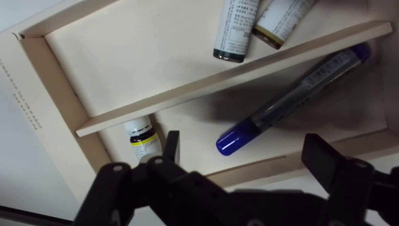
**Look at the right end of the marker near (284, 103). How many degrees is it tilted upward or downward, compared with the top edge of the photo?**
upward by 36°

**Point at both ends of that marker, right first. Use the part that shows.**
(366, 43) and (218, 151)

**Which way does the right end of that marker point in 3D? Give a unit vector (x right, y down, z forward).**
x=0.72, y=-0.60, z=-0.33

